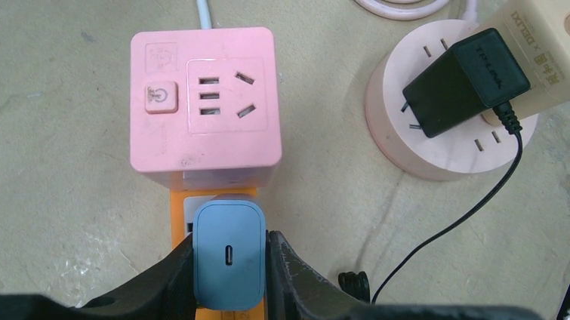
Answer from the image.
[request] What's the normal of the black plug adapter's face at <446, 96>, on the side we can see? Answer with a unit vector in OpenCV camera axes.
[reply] x=-0.89, y=0.40, z=-0.20
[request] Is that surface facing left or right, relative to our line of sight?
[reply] Left.
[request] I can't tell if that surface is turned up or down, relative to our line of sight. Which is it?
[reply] Down.
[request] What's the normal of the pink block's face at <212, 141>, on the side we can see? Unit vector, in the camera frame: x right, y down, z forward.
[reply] x=0.13, y=-0.21, z=-0.97
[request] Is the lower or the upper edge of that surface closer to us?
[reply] The lower edge.
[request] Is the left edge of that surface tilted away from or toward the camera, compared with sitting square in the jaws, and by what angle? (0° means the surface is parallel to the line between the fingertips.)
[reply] Toward the camera by 1°.
